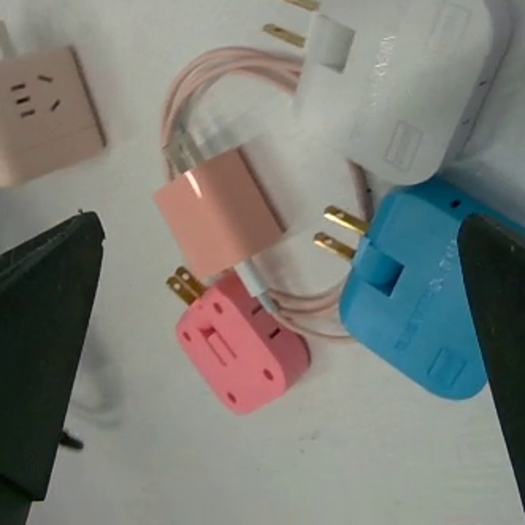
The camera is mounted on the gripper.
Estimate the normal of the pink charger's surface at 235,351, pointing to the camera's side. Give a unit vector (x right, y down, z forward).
(-0.66, 0.47, -0.59)

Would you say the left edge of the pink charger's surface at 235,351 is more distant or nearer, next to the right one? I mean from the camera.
More distant.

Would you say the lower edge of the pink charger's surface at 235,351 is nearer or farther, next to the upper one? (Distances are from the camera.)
Farther.

